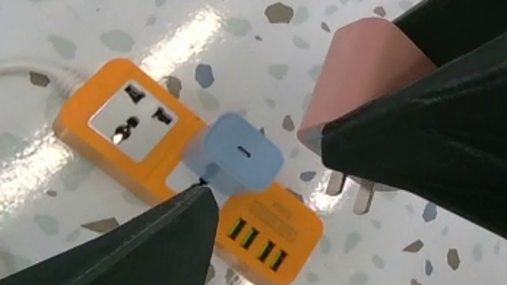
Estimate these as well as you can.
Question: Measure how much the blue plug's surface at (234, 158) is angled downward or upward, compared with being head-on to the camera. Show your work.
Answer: Normal (right, down, forward): x=0.31, y=-0.12, z=-0.94
Result: 6 degrees upward

